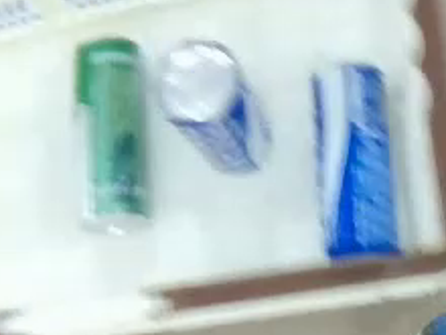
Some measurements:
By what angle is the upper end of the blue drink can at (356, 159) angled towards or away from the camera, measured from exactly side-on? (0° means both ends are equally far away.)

10 degrees away

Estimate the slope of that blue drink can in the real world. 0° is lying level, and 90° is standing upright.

3 degrees

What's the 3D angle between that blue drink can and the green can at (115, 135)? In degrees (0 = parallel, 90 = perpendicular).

2 degrees

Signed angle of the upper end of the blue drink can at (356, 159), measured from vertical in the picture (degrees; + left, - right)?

5

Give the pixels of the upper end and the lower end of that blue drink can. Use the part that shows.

(347, 63) and (366, 255)

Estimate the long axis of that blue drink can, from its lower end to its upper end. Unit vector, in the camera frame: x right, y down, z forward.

[-0.08, -0.98, 0.17]

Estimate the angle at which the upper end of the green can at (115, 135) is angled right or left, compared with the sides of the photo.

4 degrees left

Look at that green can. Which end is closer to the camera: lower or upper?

lower

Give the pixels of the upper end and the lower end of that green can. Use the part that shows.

(110, 37) and (123, 232)

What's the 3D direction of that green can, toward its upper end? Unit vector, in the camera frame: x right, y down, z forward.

[-0.11, -0.97, 0.20]

